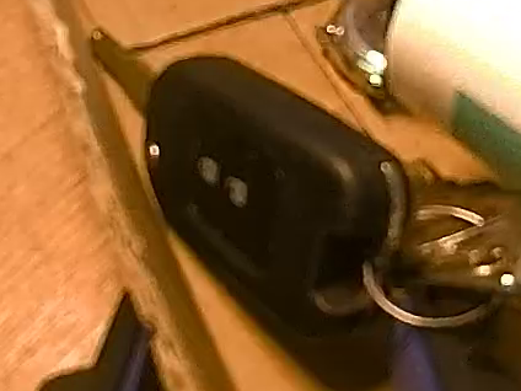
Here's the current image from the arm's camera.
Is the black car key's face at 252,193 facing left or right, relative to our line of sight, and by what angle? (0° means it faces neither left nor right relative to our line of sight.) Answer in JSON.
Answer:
{"direction": "left", "degrees": 52}
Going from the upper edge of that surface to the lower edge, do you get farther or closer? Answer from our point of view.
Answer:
farther
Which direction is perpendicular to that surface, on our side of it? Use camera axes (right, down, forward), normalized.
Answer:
(-0.78, 0.13, -0.62)
